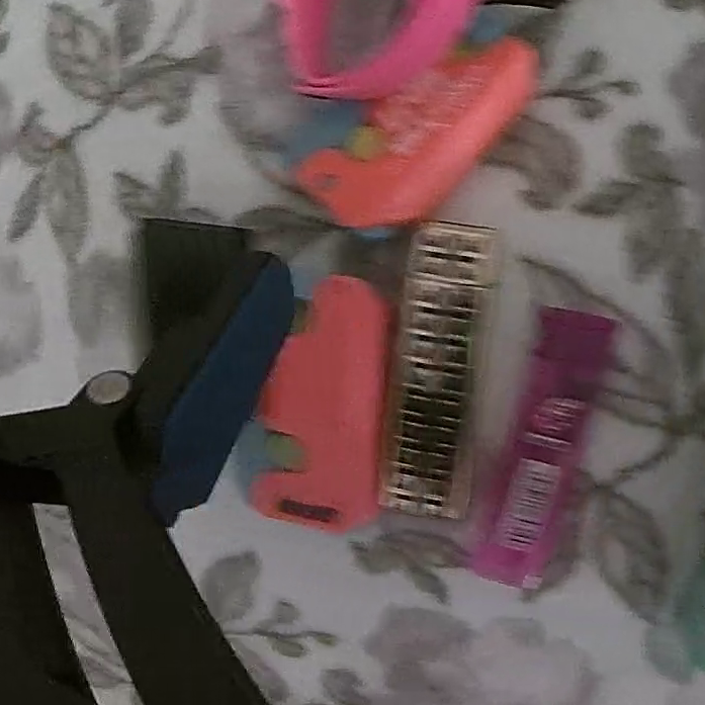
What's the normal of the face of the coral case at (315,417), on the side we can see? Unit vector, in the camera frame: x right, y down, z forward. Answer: x=-0.35, y=0.01, z=-0.94
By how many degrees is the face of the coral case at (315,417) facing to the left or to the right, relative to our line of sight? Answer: 24° to the left
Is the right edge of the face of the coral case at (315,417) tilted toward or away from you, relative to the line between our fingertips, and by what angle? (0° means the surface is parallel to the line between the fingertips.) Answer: 6° toward me
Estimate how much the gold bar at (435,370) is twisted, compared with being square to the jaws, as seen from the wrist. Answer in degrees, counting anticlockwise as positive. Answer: -8
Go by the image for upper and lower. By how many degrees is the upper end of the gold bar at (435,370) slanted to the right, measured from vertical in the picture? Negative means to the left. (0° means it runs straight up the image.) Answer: 7
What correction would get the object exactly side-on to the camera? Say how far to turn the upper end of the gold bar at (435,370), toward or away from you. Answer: Turn it 6° away from me
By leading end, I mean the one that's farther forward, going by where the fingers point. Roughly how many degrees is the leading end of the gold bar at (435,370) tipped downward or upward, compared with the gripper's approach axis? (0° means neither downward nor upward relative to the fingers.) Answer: 53° upward
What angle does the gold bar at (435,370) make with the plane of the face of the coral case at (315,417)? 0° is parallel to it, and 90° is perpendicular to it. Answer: 1°
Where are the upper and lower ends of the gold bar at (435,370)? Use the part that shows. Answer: (454,221) and (419,517)
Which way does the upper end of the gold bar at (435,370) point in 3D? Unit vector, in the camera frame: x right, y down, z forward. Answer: x=0.14, y=-0.99, z=-0.09
